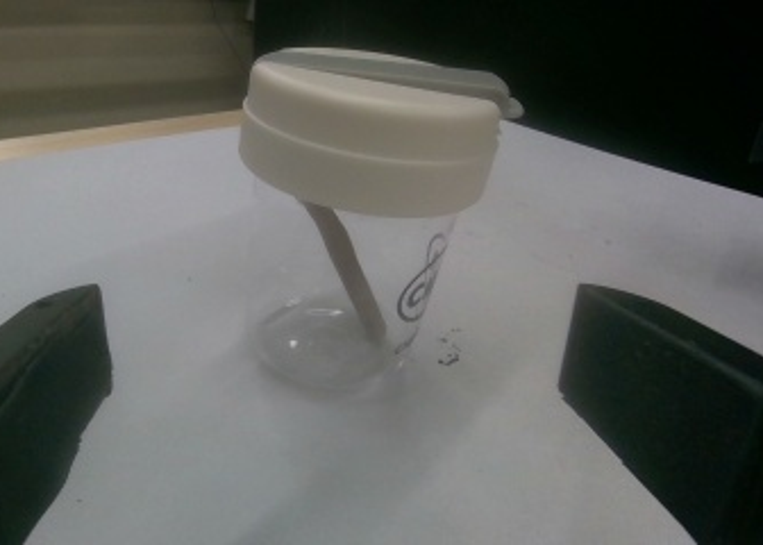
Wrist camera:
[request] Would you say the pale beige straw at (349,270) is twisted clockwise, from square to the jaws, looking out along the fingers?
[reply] no
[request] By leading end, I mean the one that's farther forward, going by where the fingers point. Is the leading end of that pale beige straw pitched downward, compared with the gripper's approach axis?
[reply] yes
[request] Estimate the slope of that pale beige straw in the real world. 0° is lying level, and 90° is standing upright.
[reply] 60°
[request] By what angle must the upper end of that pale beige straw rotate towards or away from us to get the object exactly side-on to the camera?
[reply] turn it 38° away from us
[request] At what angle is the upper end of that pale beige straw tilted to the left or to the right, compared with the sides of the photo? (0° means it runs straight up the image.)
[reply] 24° left
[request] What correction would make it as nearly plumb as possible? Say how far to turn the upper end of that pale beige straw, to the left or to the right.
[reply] turn it 29° right
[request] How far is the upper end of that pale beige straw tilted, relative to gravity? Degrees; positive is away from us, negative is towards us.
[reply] -11
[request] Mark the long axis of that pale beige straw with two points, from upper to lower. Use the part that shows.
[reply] (316,197) and (382,343)
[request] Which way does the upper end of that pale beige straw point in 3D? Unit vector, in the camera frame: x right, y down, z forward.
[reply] [-0.29, -0.73, -0.62]
